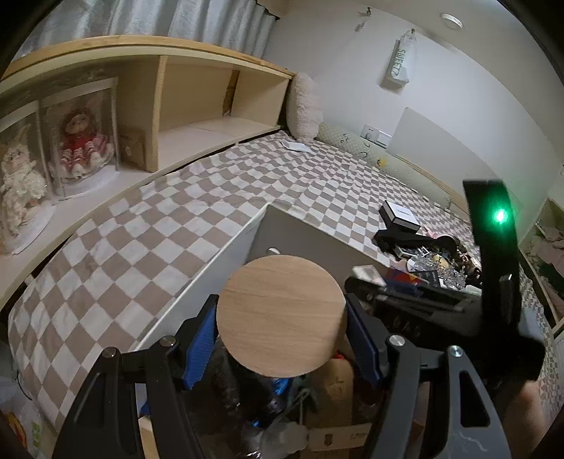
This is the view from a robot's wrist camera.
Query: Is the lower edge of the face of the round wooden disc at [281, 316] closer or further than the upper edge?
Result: Closer.
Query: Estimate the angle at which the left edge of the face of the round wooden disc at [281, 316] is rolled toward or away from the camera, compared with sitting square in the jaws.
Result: 1° toward the camera.
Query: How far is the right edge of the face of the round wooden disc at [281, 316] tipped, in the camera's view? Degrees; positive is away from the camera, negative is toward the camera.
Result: 3
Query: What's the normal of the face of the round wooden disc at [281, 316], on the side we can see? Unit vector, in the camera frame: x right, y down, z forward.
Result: x=0.05, y=-0.62, z=-0.79
